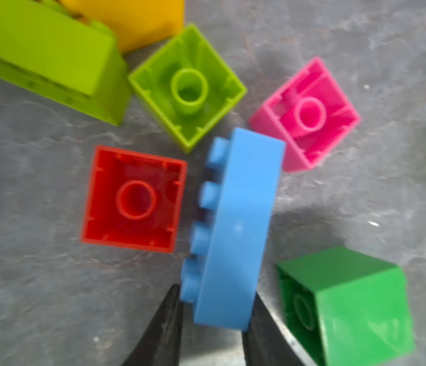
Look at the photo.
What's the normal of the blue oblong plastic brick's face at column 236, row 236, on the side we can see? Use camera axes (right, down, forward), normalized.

x=0.16, y=-0.01, z=-0.99

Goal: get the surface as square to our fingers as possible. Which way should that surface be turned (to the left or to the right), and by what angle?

Turn it 10° to the left

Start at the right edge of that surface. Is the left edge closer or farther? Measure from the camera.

Closer

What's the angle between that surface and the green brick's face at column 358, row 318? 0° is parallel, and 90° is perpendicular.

3°

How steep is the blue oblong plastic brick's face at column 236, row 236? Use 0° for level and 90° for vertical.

1°

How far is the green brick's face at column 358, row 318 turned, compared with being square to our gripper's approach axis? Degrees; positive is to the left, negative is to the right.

-9

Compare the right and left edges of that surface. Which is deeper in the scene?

The right edge

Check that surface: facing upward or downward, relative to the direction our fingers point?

Upward

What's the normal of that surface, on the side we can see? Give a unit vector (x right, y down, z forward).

x=0.15, y=-0.05, z=-0.99

